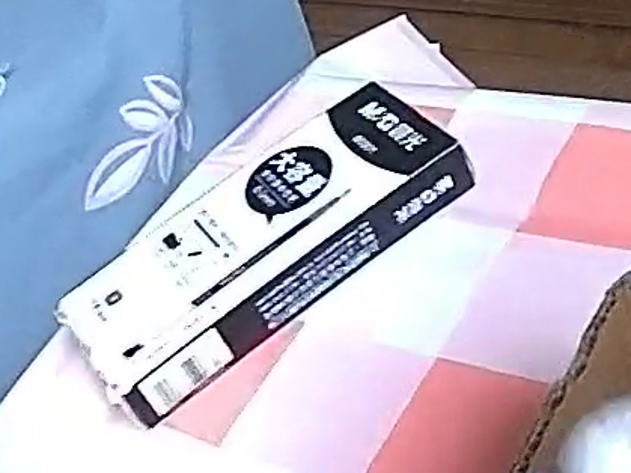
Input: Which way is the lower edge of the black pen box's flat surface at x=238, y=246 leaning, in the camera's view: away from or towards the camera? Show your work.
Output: Normal (right, down, forward): x=-0.34, y=-0.69, z=-0.64
Result: towards
